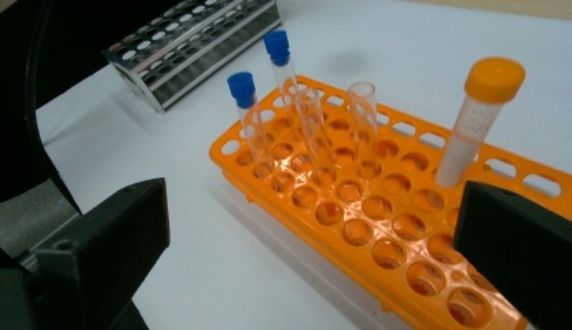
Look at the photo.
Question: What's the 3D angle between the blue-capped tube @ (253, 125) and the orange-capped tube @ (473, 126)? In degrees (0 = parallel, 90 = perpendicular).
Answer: 9 degrees

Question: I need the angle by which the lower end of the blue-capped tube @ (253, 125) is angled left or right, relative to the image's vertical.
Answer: right by 16 degrees

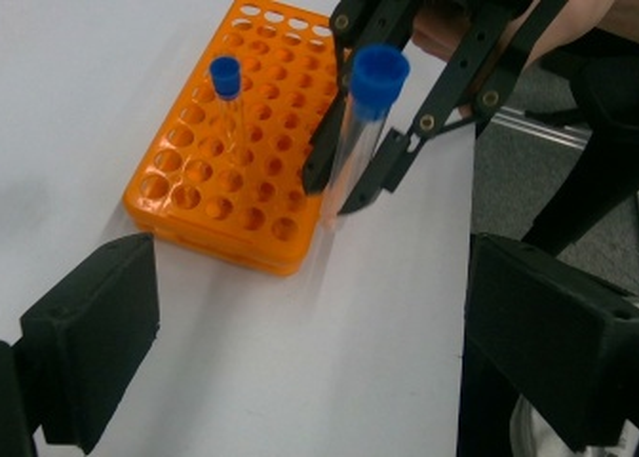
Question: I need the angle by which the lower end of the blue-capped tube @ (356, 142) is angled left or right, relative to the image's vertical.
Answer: left by 19 degrees

